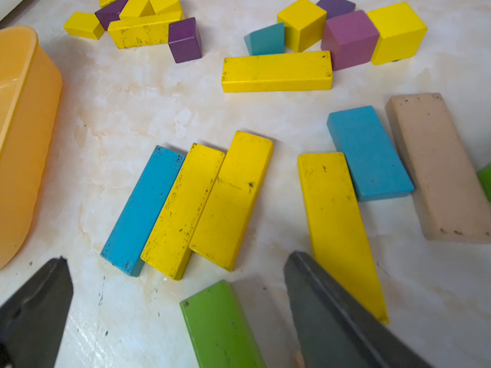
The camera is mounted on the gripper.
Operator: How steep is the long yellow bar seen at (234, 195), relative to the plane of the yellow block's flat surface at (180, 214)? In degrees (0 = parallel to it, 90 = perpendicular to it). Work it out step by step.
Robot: Ends: upper (255, 134); lower (210, 261)
Axis, lower to upper (right, down, forward): (0.35, -0.89, 0.29)
Other normal: (-0.09, -0.34, -0.94)
Result: 0 degrees
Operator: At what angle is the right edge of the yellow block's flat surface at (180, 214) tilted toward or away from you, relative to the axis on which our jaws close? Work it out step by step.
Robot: Normal (right, down, forward): (-0.09, -0.34, -0.94)
Line between the fingertips: (0.97, -0.02, 0.23)
Result: Toward by 18 degrees
